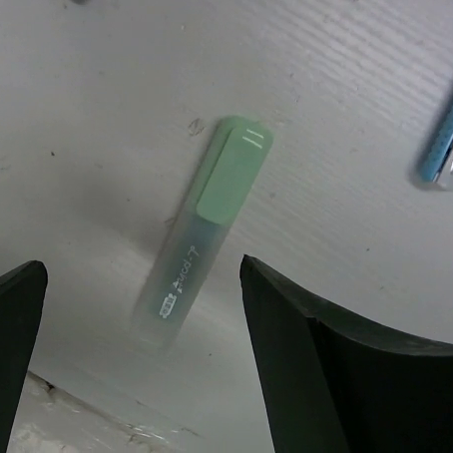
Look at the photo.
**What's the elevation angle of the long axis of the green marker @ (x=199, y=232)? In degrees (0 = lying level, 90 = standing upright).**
9 degrees

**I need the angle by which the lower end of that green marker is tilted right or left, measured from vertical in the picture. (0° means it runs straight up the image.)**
left by 26 degrees

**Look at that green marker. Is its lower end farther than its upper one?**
yes

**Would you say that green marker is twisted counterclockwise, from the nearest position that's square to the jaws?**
no

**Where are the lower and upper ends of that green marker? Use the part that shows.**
(x=145, y=342) and (x=252, y=120)

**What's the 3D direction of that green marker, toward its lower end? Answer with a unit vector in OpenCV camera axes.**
[-0.42, 0.83, 0.36]

